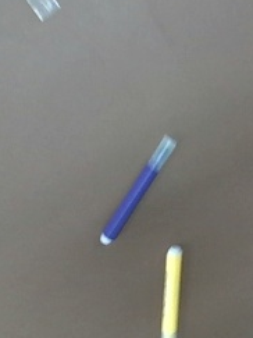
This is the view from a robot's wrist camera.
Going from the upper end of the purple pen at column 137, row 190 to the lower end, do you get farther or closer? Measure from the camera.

farther

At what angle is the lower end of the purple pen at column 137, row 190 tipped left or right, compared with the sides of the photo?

left by 33 deg

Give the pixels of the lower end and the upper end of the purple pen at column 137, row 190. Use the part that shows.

column 102, row 244 and column 172, row 138

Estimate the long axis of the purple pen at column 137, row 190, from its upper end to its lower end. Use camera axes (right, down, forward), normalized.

[-0.54, 0.83, 0.14]

